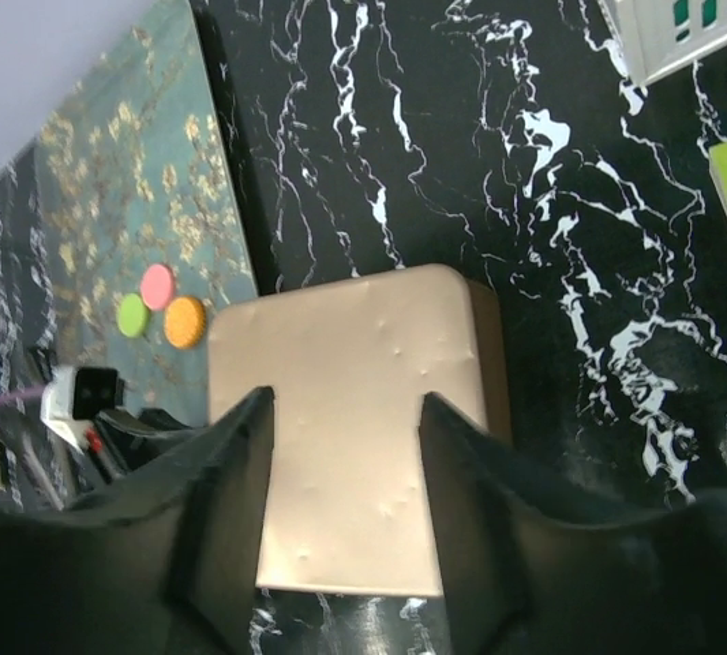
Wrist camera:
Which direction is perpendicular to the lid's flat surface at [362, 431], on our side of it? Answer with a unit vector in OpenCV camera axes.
(-0.47, -0.08, -0.88)
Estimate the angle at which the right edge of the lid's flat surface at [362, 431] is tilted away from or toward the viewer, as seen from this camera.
28° toward
